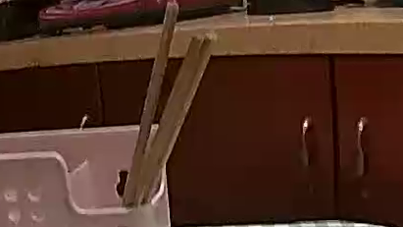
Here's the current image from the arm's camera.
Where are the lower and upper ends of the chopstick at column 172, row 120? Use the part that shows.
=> column 137, row 208 and column 207, row 32
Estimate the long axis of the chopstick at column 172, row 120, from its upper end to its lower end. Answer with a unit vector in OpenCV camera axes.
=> x=-0.33, y=0.75, z=0.57
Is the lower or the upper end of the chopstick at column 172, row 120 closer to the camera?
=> the upper end
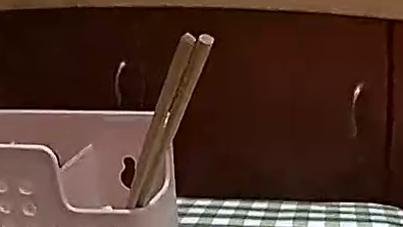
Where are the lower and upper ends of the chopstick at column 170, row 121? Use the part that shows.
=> column 132, row 208 and column 209, row 34
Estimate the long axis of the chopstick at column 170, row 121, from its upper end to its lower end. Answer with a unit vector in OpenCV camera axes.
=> x=-0.32, y=0.65, z=0.69
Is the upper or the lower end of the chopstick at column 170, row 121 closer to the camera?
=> the upper end
